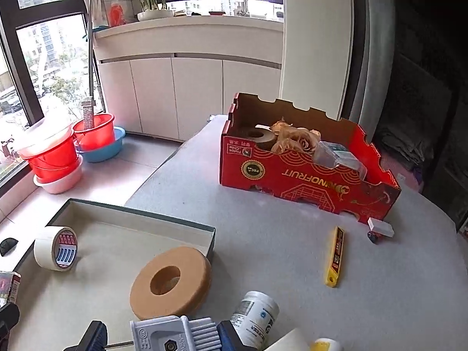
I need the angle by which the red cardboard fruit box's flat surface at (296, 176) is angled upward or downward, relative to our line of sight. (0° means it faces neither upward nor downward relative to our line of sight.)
Down by 35°.
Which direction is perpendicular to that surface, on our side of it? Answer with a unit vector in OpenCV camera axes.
(-0.13, 0.58, -0.80)
